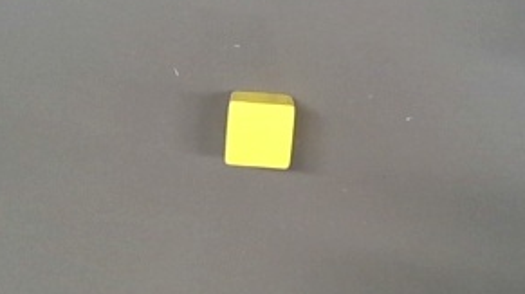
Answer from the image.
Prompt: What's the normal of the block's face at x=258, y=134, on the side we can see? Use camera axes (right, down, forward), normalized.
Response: x=-0.02, y=0.26, z=-0.97

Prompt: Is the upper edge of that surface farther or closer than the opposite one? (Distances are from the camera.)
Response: Closer

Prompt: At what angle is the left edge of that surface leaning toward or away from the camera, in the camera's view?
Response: Away by 1 degree

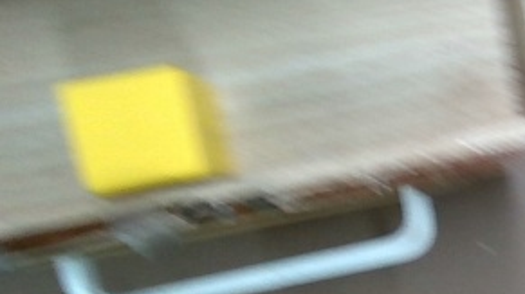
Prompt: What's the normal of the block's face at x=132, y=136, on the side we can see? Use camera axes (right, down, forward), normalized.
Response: x=-0.22, y=-0.11, z=-0.97

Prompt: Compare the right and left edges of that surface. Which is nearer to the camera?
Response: Right

